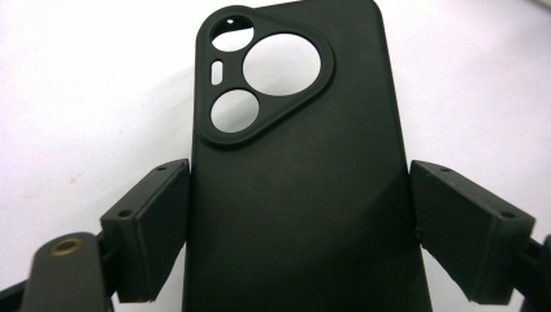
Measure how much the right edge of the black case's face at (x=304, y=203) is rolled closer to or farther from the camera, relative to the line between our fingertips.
Closer by 1°
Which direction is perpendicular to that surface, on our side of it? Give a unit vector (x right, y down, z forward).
(-0.03, -0.18, -0.98)
